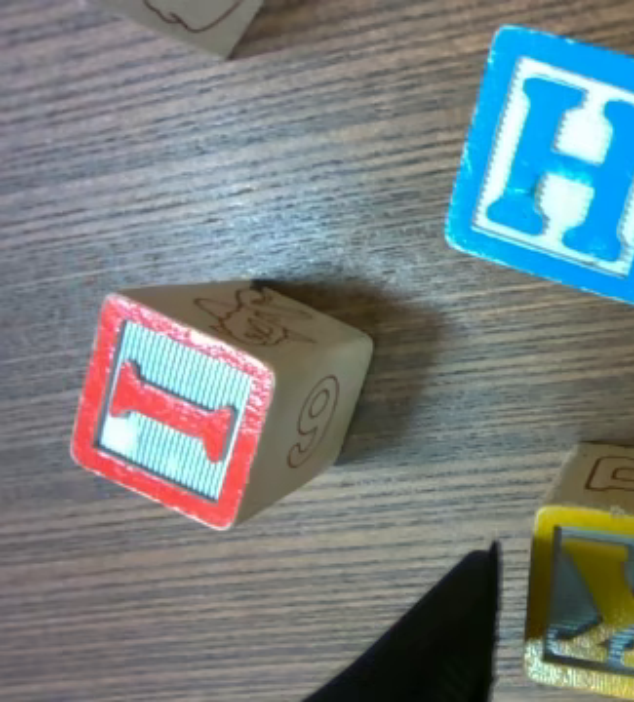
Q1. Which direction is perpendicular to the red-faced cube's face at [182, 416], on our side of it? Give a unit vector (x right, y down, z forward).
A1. x=-0.53, y=0.17, z=-0.83

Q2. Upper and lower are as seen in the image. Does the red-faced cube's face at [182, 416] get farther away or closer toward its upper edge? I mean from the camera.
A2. Closer.

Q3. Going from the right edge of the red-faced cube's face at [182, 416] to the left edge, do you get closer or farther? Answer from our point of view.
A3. Farther.

